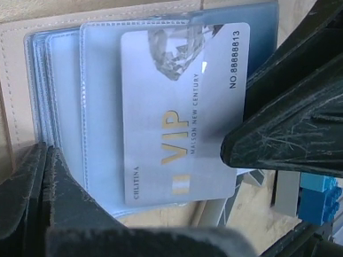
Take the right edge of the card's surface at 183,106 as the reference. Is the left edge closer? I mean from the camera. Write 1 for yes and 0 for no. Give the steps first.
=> Normal (right, down, forward): [0.30, 0.40, -0.86]
Result: 1
